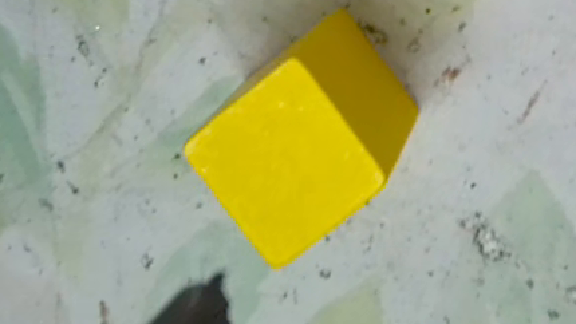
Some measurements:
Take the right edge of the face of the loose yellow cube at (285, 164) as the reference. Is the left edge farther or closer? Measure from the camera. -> Farther
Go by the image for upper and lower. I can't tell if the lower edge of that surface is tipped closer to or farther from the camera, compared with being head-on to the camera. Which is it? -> Farther
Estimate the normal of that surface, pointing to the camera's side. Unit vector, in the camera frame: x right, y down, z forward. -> x=-0.34, y=0.41, z=-0.85
